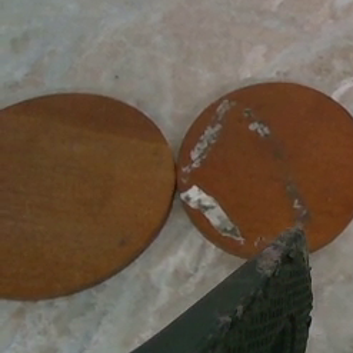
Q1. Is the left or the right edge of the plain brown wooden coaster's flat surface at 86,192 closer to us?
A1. The right edge

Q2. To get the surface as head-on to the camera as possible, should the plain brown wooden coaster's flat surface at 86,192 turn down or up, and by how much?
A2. Turn it down by 19 deg

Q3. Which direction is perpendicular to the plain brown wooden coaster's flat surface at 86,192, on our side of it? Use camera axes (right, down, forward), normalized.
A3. x=-0.11, y=-0.33, z=-0.94

